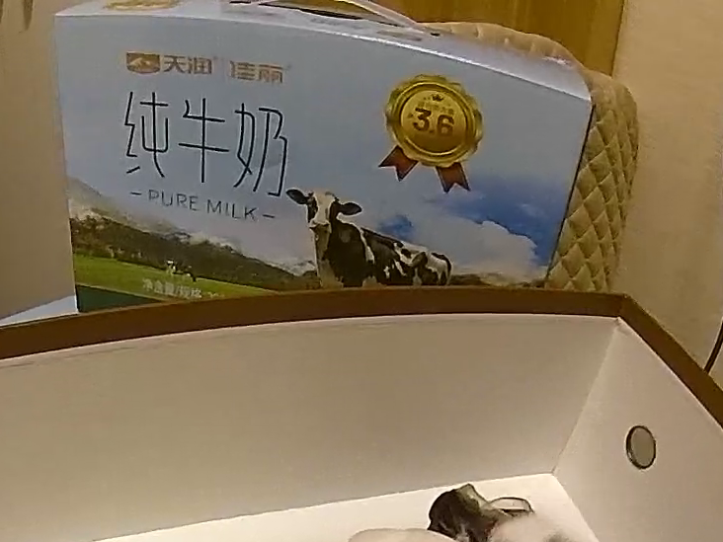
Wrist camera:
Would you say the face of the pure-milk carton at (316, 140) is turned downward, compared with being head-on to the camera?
yep
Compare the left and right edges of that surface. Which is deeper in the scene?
the left edge
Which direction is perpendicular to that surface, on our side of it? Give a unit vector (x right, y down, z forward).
x=-0.20, y=0.38, z=-0.90
